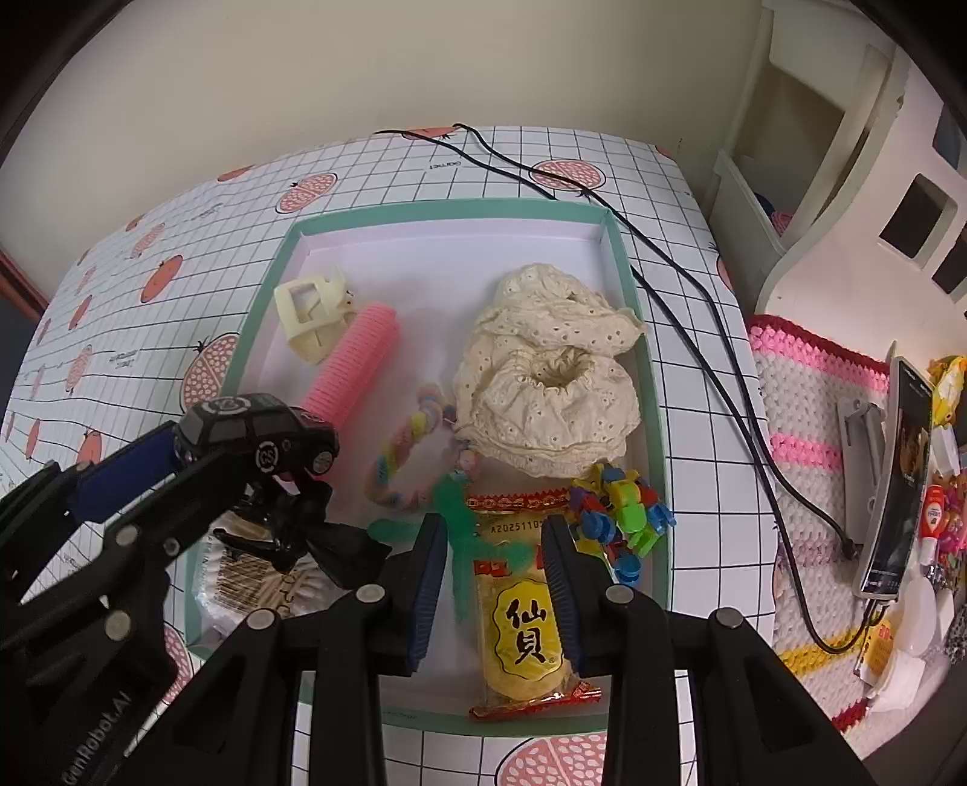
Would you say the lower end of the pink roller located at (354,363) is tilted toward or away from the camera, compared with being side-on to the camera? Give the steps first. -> Ends: lower (320,421); upper (390,307)
Axis, upper to lower (right, down, forward): (-0.39, 0.83, -0.39)
Result: Toward the camera.
